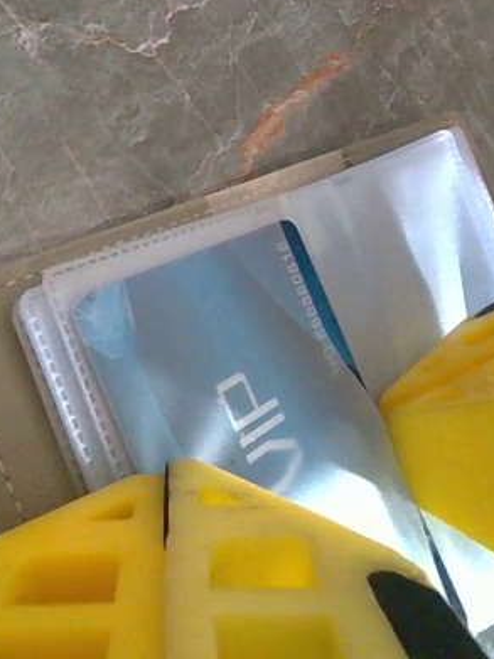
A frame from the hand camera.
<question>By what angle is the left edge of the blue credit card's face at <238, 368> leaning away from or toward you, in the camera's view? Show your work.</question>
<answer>Normal (right, down, forward): [0.61, -0.22, -0.76]
Result: 37° toward me.</answer>
